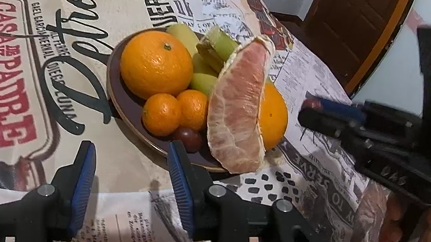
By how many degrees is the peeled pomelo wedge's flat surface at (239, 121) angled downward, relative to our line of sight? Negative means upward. 5
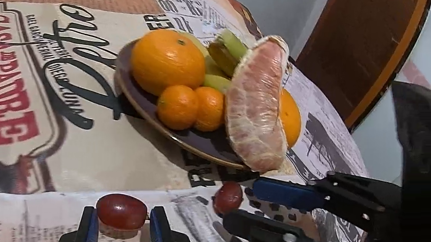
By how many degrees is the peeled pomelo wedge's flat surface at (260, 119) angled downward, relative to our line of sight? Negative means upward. -5
